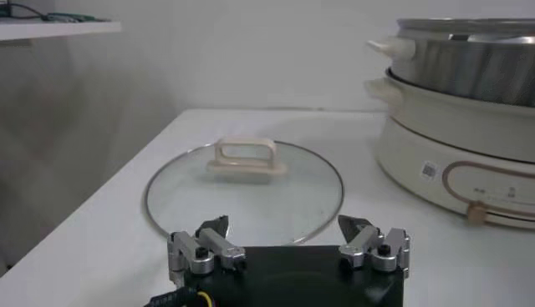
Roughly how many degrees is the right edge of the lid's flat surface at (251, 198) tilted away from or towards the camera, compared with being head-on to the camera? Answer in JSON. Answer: {"direction": "towards", "degrees": 3}
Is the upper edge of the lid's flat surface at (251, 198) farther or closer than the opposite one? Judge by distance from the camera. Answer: farther
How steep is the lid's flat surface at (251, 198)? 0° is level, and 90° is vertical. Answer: 1°
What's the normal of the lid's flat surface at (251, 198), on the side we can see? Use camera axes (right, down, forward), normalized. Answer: x=0.00, y=-0.88, z=-0.48
